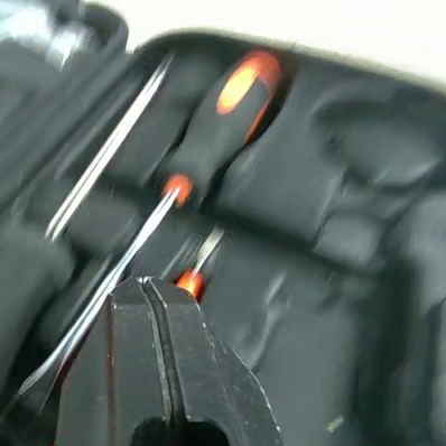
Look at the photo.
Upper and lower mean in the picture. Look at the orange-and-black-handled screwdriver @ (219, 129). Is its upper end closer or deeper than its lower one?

Deeper

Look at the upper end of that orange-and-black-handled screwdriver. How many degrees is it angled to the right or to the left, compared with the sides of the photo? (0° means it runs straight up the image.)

36 deg to the right

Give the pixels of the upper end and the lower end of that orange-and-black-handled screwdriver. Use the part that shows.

(272, 55) and (172, 194)

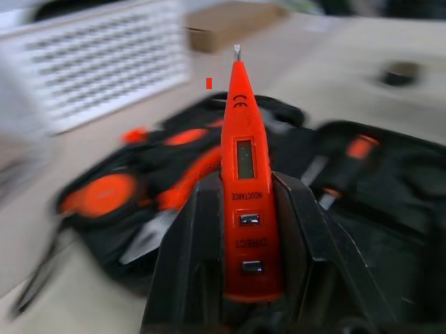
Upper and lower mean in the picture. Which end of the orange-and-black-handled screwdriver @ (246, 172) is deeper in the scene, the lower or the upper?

The upper end

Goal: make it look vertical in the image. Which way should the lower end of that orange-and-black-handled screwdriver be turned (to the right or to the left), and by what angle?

Turn it 4 deg to the left

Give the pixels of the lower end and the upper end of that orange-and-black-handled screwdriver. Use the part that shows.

(256, 302) and (236, 45)

